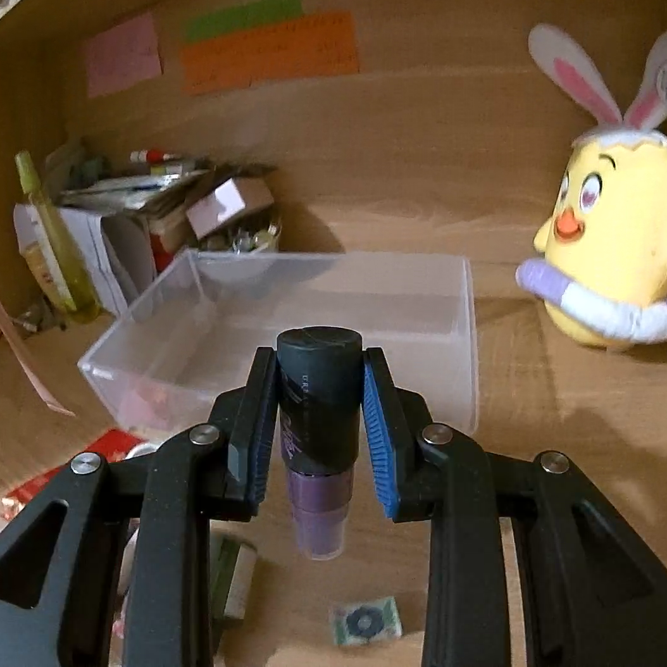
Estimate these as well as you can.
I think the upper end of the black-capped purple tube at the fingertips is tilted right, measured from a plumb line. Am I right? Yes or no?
Yes
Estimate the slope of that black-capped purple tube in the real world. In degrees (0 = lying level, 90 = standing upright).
65°
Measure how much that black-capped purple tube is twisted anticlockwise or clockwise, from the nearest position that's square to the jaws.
0°
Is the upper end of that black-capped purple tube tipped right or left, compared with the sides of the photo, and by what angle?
0°
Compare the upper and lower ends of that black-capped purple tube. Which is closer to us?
The upper end
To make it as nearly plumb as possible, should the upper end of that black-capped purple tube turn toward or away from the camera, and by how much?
Turn it 22° toward the camera
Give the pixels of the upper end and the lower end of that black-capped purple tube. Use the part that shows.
(x=320, y=326) and (x=319, y=560)
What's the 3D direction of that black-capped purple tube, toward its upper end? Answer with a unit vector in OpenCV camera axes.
x=0.01, y=-0.95, z=-0.30
